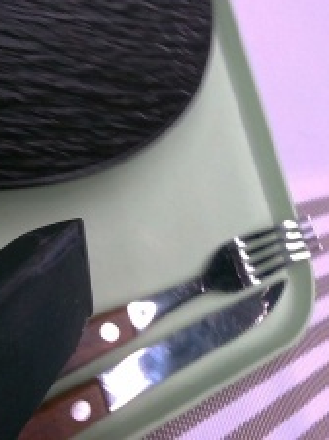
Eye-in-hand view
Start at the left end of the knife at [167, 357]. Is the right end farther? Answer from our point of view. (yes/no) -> yes
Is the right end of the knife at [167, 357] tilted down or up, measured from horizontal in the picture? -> up
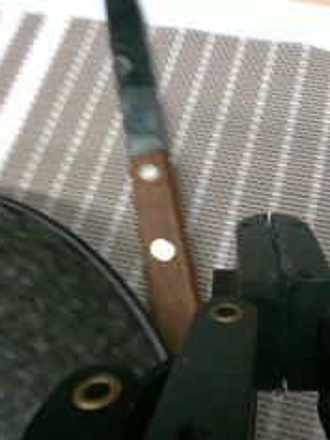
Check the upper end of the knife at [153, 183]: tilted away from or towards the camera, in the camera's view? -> away
